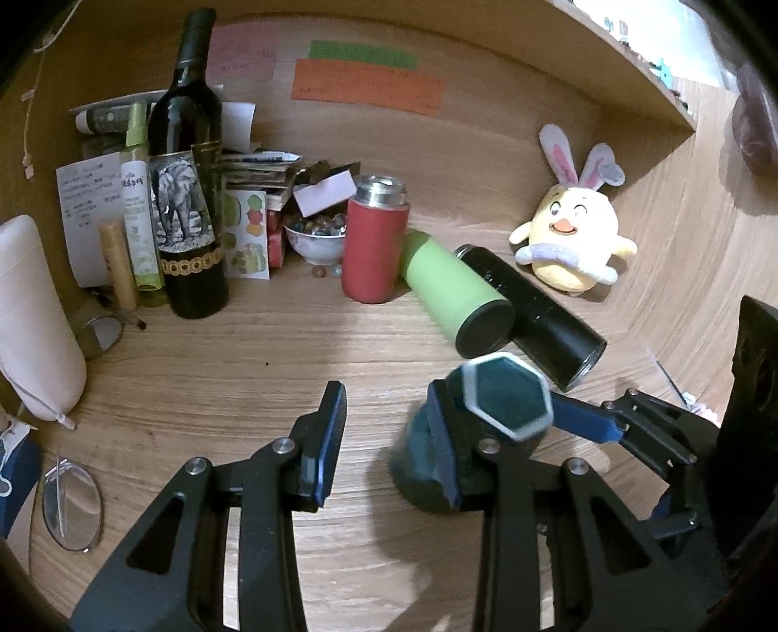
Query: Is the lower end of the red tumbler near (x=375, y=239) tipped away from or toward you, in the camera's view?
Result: away
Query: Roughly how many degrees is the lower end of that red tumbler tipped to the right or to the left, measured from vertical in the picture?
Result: 7 degrees left
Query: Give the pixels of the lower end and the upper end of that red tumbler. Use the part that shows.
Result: (x=367, y=303) and (x=383, y=175)
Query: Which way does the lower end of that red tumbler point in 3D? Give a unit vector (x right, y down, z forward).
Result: [-0.13, 0.82, 0.56]
